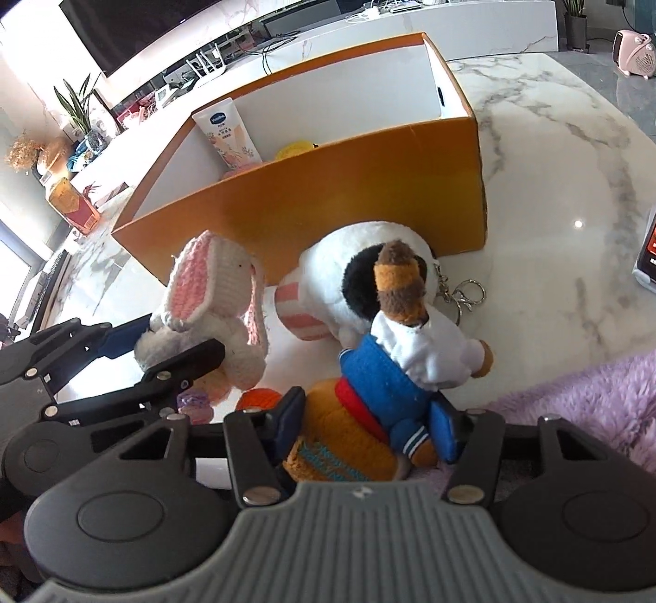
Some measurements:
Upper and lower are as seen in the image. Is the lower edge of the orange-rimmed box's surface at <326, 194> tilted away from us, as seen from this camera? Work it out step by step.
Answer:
Normal (right, down, forward): x=-0.07, y=0.83, z=-0.55
Result: Yes
